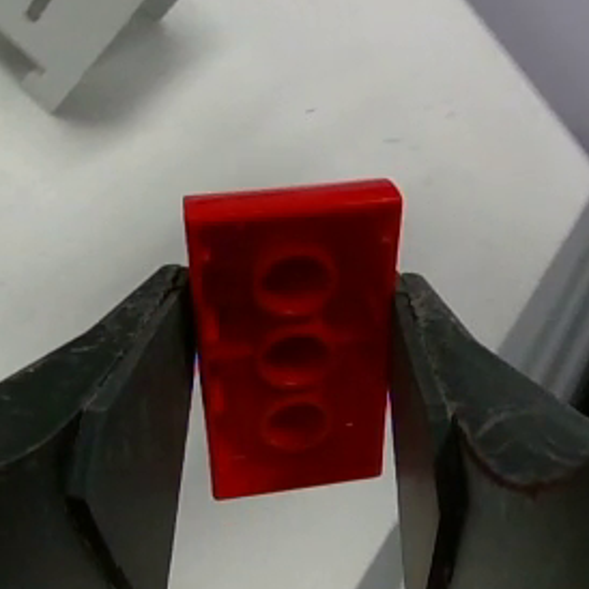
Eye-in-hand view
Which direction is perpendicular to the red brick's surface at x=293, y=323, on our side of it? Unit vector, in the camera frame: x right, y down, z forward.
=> [0.13, 0.60, -0.79]
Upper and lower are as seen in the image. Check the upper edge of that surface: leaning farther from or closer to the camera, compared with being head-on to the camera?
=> Closer.
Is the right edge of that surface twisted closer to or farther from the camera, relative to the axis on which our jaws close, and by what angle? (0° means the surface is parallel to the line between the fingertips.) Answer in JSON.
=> {"direction": "farther", "degrees": 10}
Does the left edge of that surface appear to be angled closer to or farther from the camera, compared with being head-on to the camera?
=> Closer.
